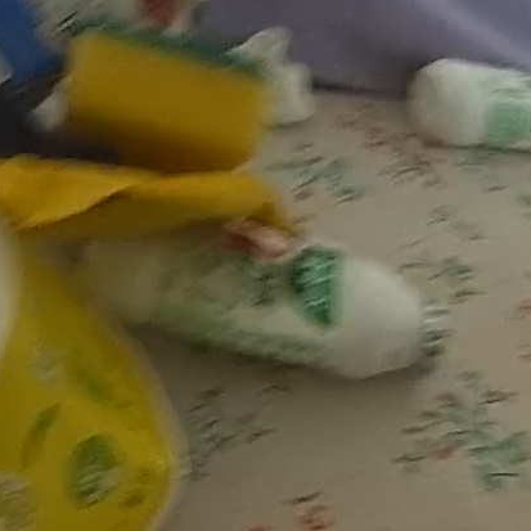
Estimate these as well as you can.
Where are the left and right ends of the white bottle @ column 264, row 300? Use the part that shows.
column 80, row 269 and column 444, row 338
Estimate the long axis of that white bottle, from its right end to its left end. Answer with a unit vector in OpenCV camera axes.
(-0.99, -0.16, -0.06)
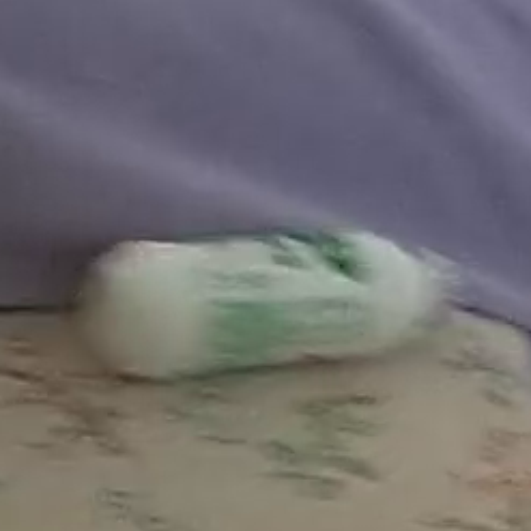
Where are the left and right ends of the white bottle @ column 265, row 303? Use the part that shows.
column 81, row 323 and column 447, row 285
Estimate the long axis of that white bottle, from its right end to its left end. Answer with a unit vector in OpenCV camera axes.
(-0.89, 0.10, -0.44)
